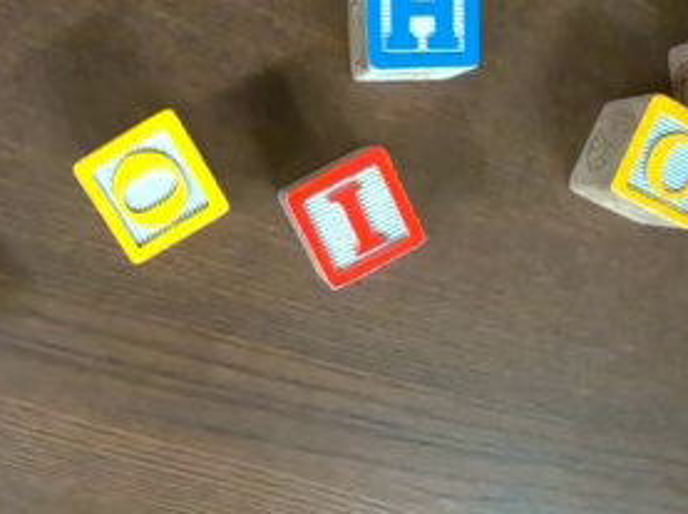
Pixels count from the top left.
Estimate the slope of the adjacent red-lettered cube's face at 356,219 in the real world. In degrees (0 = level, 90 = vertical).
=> 2 degrees
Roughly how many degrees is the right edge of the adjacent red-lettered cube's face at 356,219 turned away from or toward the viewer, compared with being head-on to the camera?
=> 9 degrees away from the viewer
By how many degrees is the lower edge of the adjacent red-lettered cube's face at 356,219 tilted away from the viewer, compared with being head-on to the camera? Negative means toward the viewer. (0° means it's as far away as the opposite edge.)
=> 4
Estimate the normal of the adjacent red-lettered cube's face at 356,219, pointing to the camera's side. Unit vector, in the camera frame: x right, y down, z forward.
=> [0.15, 0.12, -0.98]
